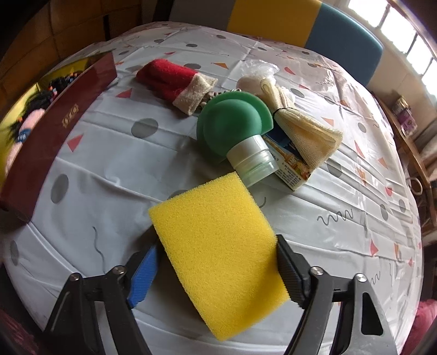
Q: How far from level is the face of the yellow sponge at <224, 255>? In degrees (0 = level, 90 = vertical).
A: 4°
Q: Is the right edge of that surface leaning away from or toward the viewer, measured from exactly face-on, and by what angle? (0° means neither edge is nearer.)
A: 8° away from the viewer
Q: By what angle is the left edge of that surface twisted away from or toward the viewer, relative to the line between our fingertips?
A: 5° toward the viewer
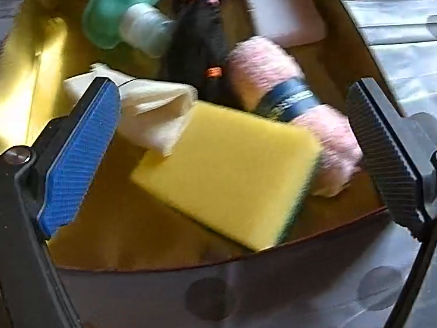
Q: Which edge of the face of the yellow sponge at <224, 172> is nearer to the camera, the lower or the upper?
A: the lower edge
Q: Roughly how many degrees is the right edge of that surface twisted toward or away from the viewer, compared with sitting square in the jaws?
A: 27° toward the viewer
